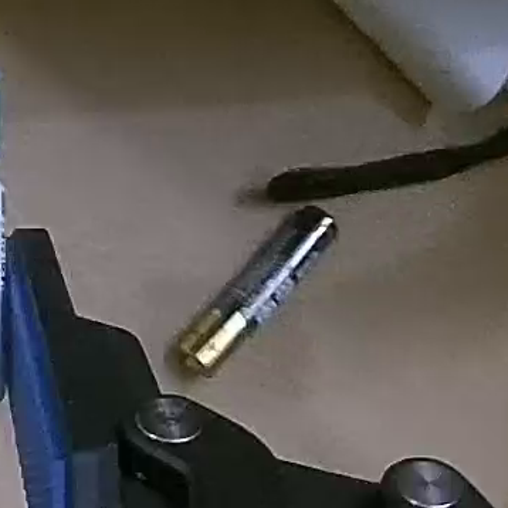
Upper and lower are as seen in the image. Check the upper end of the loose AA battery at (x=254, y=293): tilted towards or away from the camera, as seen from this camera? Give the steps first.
Ends: upper (x=325, y=210); lower (x=179, y=372)
Axis, lower to upper (right, down, forward): (0.65, -0.72, 0.26)
Result: away from the camera
